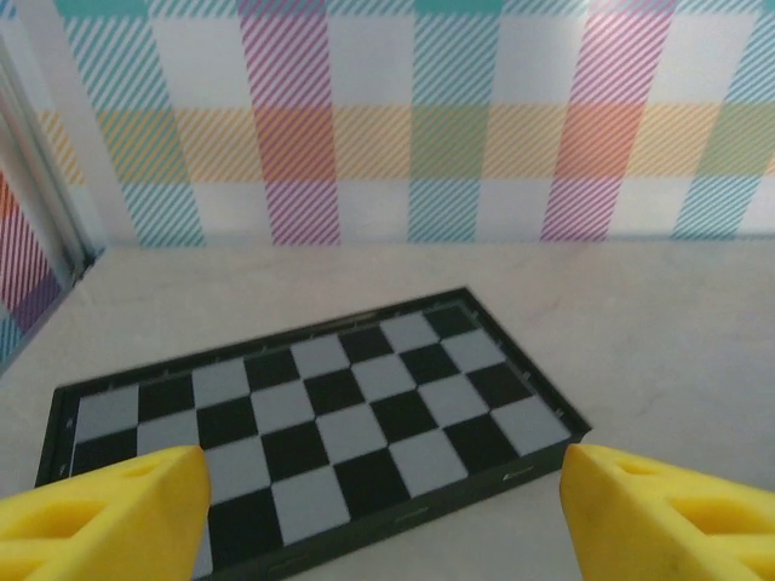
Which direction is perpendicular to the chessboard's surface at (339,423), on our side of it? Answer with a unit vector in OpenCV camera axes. [0.00, -0.79, -0.61]
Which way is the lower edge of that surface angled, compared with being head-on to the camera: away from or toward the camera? Toward.
